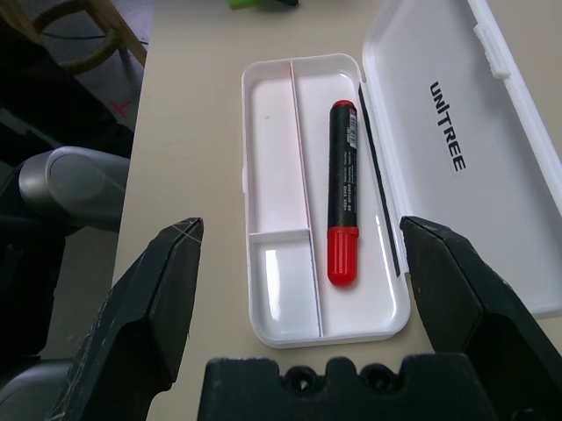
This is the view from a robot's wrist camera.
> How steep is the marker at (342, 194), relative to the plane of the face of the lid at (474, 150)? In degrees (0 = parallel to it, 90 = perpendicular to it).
6 degrees
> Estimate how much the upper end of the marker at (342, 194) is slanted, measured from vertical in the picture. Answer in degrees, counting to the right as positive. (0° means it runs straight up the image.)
0
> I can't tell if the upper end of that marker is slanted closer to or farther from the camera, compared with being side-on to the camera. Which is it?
farther
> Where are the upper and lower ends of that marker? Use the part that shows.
(342, 100) and (341, 286)
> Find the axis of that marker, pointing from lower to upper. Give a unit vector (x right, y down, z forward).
[0.07, -0.93, 0.37]
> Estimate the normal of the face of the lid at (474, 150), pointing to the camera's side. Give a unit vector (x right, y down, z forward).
[-0.97, -0.06, -0.25]
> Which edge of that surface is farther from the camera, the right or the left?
left
